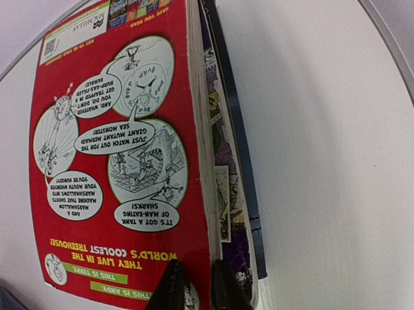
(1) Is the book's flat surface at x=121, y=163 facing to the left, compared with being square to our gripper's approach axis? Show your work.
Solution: Normal (right, down, forward): (-0.25, -0.05, -0.97)
Fingers: (-0.02, -0.44, 0.90)
Result: Yes.
